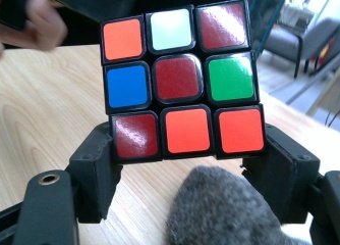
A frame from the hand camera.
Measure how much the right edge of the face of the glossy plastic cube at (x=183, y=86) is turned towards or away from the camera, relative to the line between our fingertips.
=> 7 degrees towards the camera.
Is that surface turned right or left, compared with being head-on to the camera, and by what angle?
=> 2 degrees left.
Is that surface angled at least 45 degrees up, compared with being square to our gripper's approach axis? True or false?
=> False.
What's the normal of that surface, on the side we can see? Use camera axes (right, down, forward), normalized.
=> x=-0.09, y=-0.07, z=-0.99
